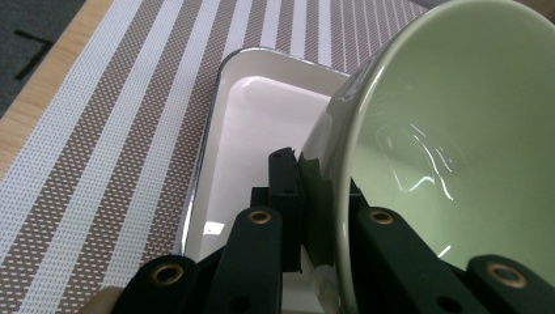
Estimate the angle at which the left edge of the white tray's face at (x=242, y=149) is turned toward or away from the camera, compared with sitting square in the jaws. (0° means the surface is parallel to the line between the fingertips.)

21 degrees toward.

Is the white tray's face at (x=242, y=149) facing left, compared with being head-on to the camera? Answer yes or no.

No.

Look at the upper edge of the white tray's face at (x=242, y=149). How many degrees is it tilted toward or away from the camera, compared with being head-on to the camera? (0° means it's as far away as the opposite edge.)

27 degrees away.

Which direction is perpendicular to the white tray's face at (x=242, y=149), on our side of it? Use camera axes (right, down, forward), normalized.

[0.36, -0.42, -0.83]

